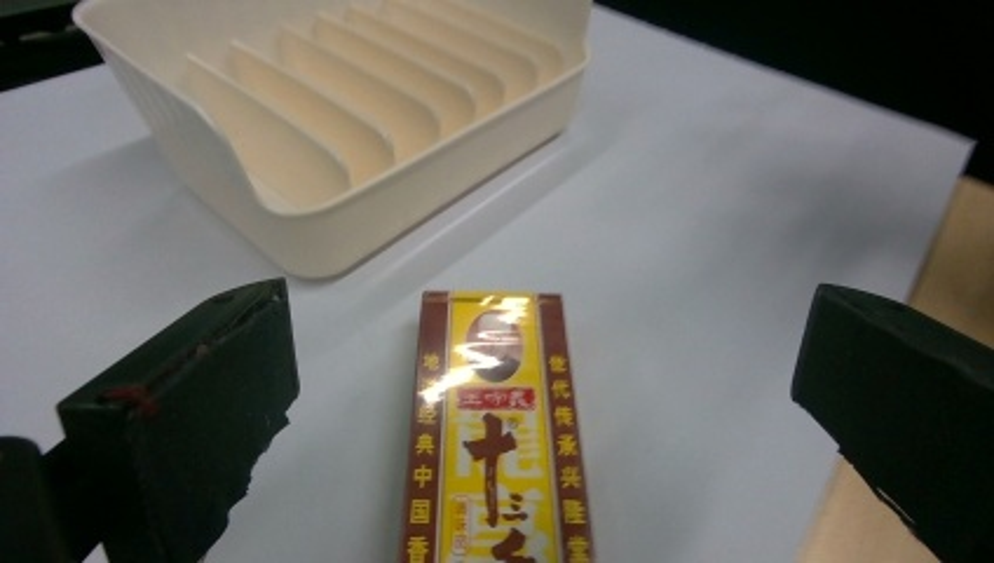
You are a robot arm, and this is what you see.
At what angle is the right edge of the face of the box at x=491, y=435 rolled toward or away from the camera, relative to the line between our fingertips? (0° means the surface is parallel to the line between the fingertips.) Away from the camera by 4 deg
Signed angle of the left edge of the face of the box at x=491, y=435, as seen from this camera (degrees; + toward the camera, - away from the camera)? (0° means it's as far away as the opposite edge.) 3
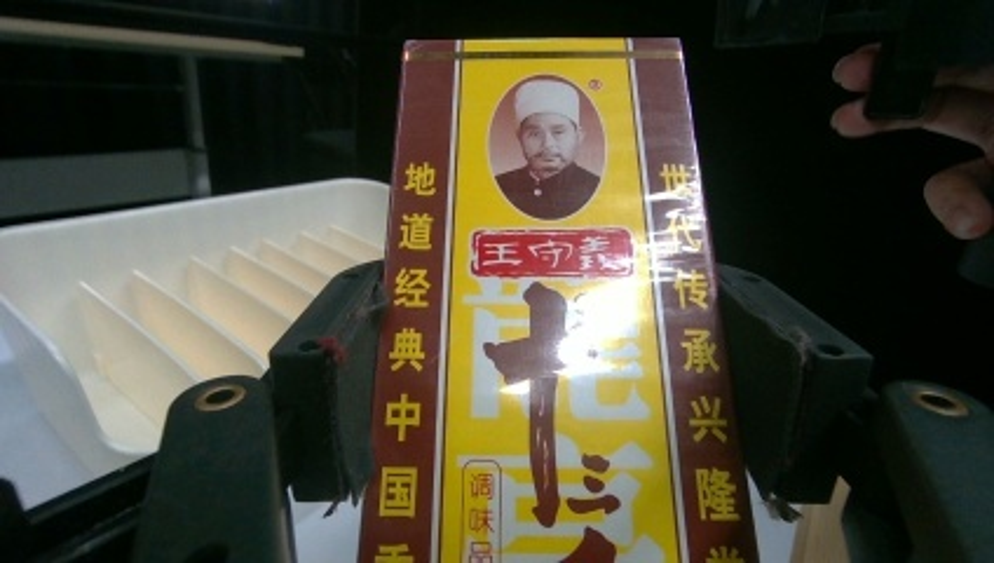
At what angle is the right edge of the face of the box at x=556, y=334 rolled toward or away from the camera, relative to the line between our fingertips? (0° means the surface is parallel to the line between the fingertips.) Toward the camera by 2 deg
